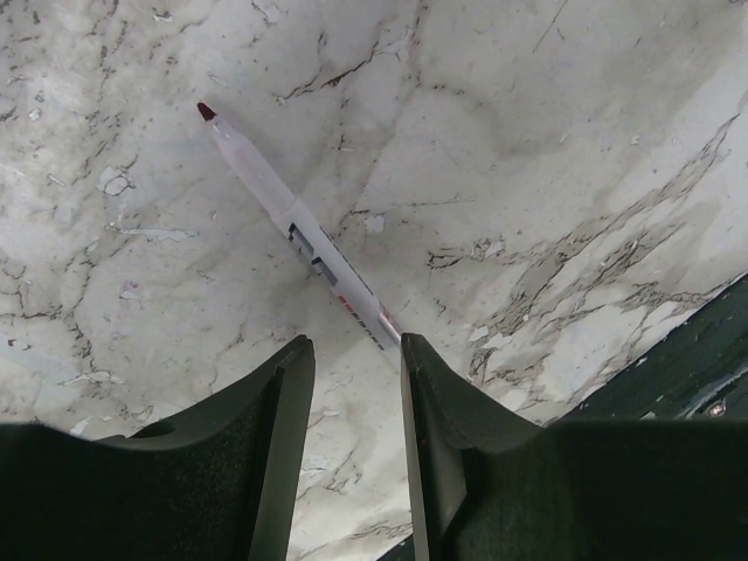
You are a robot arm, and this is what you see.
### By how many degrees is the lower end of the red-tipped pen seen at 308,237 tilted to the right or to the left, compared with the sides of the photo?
40° right

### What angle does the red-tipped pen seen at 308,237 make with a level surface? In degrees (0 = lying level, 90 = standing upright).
7°

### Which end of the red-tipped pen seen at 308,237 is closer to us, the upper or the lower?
upper

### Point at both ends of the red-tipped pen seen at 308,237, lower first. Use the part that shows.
406,356 and 198,104

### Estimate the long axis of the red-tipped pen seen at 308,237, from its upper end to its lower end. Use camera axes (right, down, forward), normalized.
(0.55, 0.70, 0.45)

